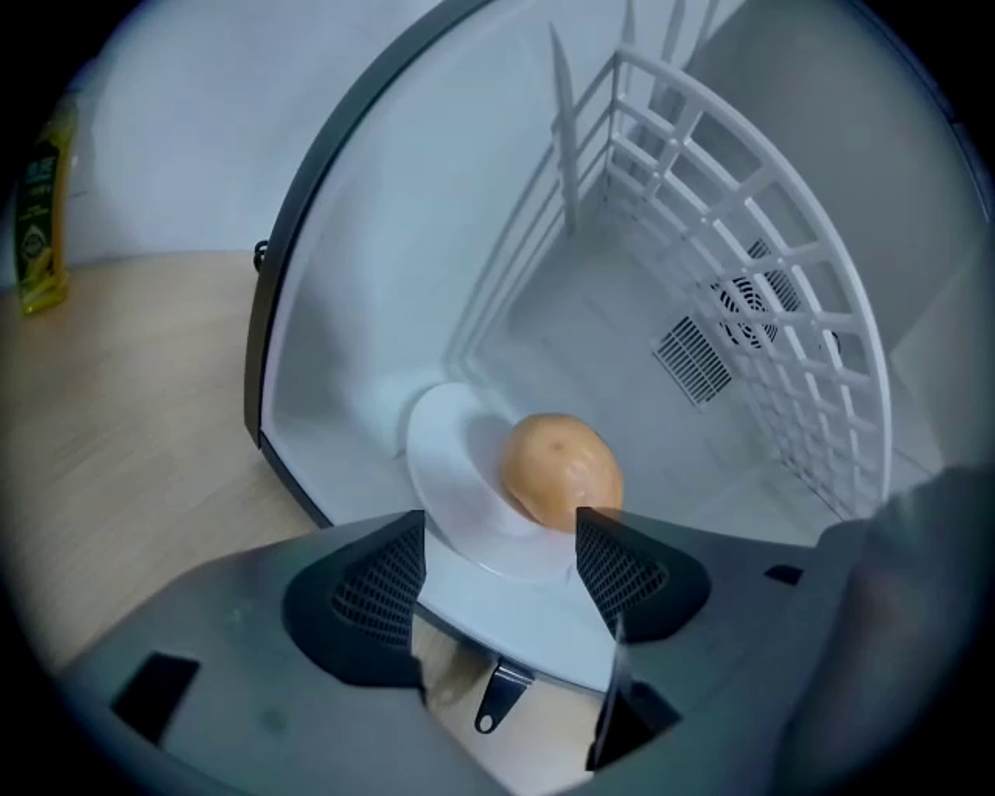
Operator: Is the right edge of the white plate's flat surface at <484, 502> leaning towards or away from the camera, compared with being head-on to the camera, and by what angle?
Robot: away from the camera by 39°
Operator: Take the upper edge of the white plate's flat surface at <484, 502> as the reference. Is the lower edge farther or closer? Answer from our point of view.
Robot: closer
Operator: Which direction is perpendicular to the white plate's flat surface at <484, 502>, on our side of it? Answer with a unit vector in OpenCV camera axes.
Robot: x=0.63, y=-0.61, z=-0.48
